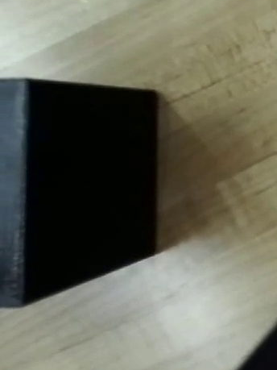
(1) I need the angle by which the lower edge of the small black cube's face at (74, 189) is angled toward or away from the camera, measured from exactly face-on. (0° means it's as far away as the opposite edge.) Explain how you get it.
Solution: Normal (right, down, forward): [0.86, 0.02, -0.50]
Result: Away by 2 deg
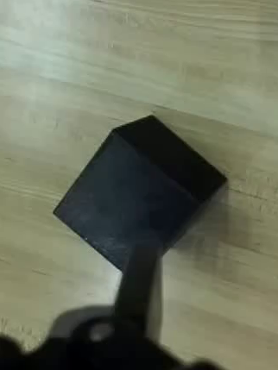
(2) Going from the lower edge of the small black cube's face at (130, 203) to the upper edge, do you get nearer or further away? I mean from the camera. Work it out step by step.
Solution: Normal (right, down, forward): [-0.36, 0.22, -0.91]
Result: Nearer
